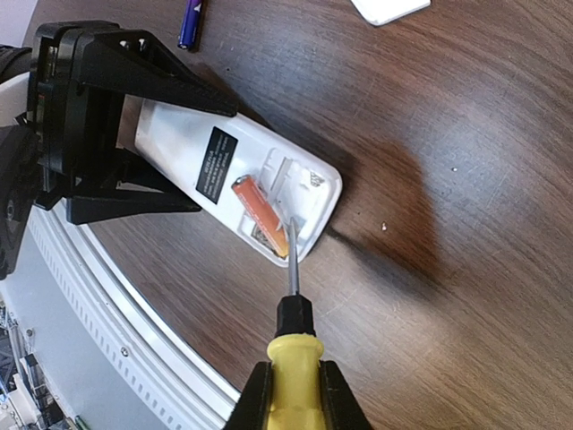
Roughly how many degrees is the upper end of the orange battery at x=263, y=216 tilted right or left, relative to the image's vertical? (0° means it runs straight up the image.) 33 degrees left
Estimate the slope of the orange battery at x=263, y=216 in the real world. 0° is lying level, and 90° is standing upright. 20 degrees
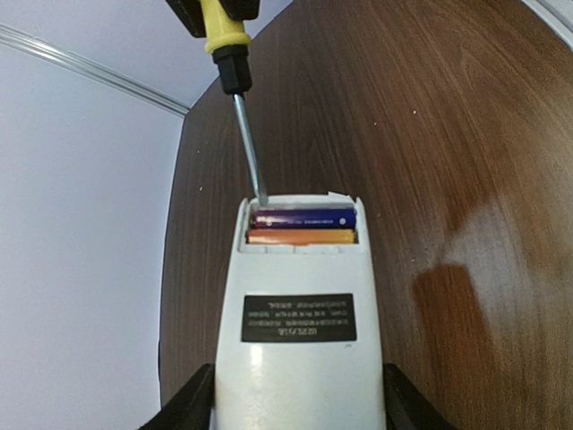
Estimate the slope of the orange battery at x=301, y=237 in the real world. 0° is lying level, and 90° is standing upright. 43 degrees
